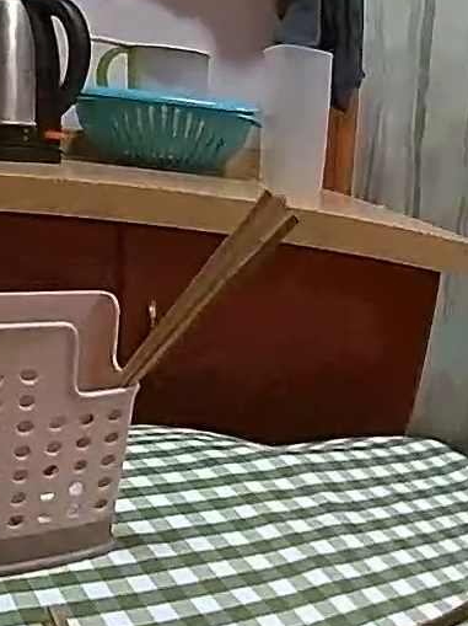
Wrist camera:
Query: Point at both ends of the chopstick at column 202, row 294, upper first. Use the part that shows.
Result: column 284, row 200 and column 118, row 386
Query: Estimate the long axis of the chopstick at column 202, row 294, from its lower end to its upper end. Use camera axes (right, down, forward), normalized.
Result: x=0.67, y=-0.70, z=-0.23
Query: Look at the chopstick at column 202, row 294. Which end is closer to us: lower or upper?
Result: upper
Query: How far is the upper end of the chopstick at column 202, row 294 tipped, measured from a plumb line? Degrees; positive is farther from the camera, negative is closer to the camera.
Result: -5
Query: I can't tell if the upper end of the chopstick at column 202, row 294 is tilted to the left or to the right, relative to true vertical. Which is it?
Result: right
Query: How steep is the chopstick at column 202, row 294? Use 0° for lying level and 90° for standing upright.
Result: 56 degrees
